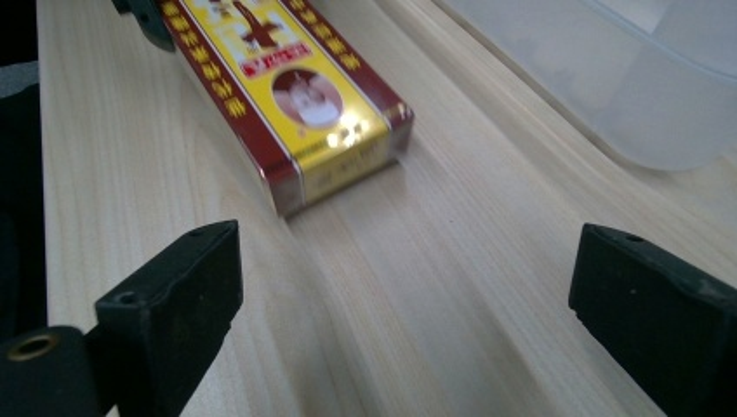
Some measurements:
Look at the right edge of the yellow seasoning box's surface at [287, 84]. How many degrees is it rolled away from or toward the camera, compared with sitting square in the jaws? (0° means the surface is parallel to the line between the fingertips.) away by 4 degrees
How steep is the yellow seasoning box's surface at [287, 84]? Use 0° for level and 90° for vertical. 9 degrees
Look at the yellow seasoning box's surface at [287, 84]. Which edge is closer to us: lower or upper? lower
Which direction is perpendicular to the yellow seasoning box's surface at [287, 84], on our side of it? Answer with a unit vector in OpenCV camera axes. (0.08, -0.45, -0.89)
